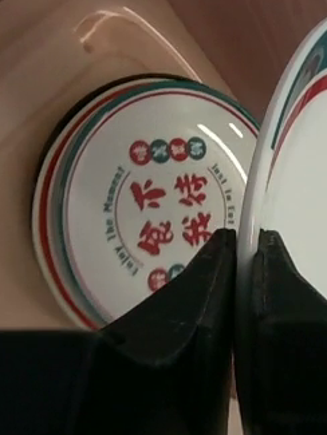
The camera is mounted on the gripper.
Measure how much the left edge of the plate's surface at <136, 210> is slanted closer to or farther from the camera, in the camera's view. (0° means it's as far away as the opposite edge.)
Closer by 26°
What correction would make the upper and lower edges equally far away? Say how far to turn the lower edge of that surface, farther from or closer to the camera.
Turn it farther from the camera by 2°
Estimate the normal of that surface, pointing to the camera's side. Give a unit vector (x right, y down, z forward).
x=0.48, y=-0.01, z=-0.88
